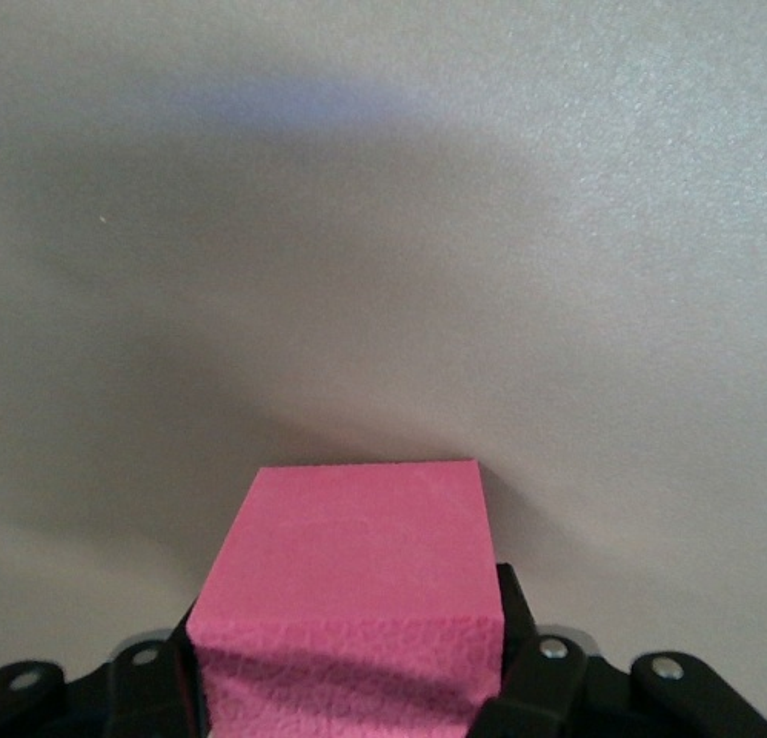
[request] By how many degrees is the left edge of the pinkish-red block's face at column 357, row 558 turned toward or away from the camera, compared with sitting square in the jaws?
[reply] 2 deg away from the camera.
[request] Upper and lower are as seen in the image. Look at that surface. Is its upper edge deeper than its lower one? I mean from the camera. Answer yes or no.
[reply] Yes.
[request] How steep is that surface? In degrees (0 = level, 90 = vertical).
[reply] 89 deg.
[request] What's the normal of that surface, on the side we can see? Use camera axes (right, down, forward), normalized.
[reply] [-0.06, -0.93, -0.36]
